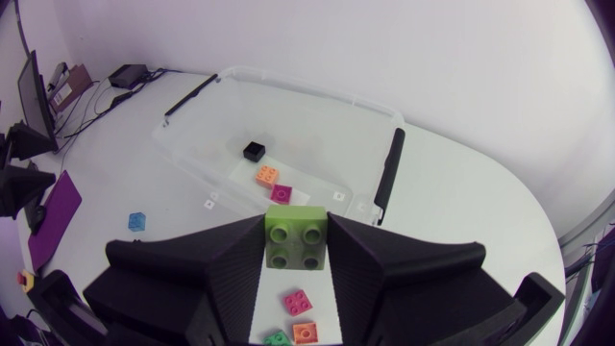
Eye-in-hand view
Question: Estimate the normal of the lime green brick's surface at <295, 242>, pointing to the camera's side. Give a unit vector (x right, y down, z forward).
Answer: (0.00, 0.18, -0.98)

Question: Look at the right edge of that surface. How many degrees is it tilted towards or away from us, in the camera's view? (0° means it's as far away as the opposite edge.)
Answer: 4 degrees towards us

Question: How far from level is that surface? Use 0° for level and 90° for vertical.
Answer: 45 degrees

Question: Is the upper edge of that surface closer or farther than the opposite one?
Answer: closer

